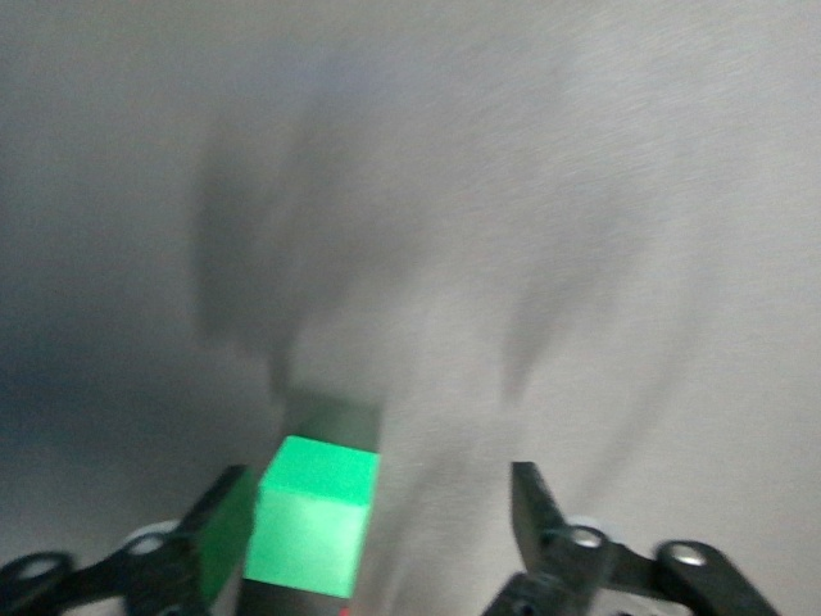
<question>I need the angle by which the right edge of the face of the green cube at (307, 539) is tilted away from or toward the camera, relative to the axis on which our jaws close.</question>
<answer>1 degree toward the camera.</answer>
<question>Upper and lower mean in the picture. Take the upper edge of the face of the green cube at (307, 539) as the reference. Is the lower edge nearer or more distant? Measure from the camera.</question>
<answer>More distant.</answer>
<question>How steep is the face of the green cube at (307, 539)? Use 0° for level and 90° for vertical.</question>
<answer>6 degrees.</answer>
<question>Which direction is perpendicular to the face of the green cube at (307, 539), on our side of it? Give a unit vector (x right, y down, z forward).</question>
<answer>x=-0.03, y=0.07, z=-1.00</answer>
